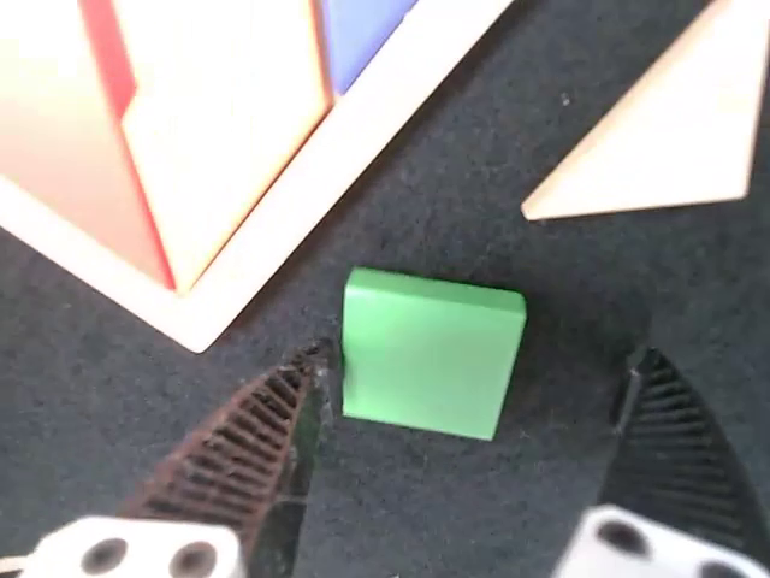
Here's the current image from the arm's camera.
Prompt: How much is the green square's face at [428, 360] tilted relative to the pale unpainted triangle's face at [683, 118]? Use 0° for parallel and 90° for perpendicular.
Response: 3 degrees

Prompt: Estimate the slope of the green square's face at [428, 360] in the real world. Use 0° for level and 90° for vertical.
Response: 3 degrees

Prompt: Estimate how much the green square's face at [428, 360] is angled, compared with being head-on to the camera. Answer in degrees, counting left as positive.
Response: 4

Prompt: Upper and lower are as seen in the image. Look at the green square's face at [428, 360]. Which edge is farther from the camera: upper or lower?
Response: the lower edge

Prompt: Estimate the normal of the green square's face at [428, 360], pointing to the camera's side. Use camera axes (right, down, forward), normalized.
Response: x=-0.12, y=0.52, z=-0.85

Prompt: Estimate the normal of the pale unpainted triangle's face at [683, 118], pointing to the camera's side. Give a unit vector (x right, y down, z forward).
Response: x=-0.12, y=0.47, z=-0.87

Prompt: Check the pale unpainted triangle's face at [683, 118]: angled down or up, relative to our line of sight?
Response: down

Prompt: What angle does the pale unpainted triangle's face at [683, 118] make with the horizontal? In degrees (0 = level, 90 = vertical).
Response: 4 degrees

